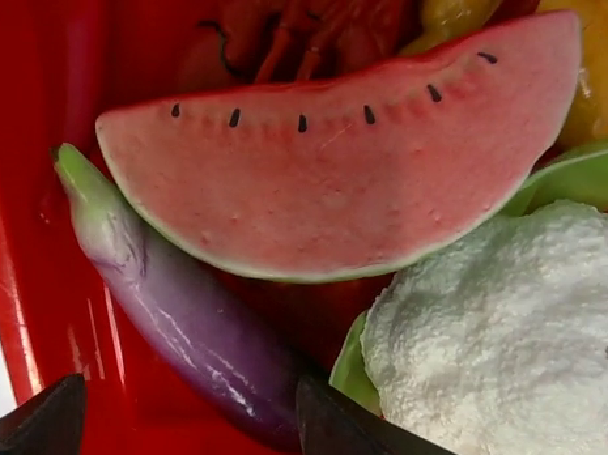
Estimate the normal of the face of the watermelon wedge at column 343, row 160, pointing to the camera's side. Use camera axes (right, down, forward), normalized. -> x=0.11, y=-0.24, z=-0.96
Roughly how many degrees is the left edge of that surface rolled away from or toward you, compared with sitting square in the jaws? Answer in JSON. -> {"direction": "away", "degrees": 5}
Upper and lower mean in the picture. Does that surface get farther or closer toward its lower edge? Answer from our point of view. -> closer
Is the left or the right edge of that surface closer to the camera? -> left
